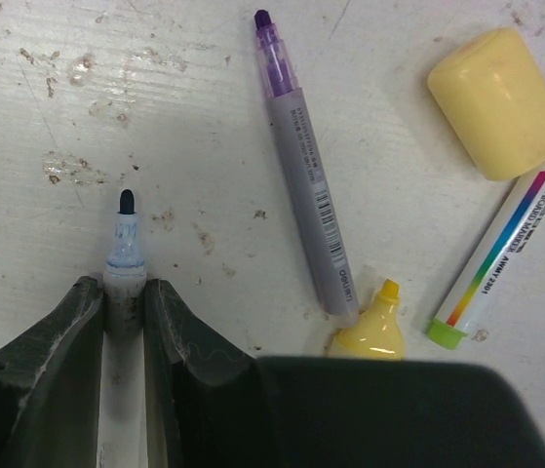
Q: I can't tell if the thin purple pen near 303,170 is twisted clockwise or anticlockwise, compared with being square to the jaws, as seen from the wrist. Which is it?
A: Anticlockwise.
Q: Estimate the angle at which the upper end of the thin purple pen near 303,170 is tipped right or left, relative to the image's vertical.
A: Left by 15°.
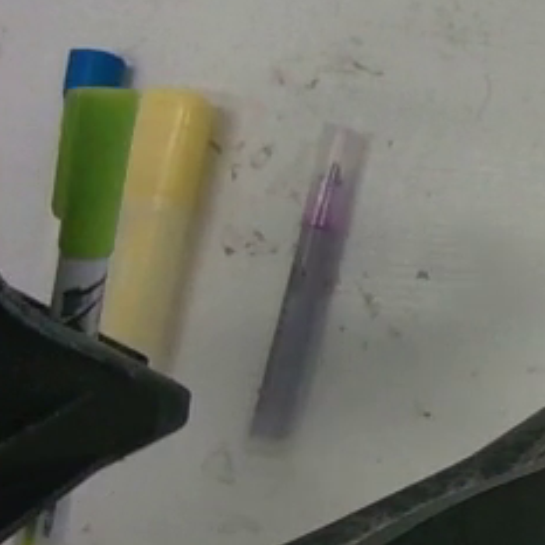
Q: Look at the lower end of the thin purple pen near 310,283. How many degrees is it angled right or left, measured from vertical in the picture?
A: Left by 14°.
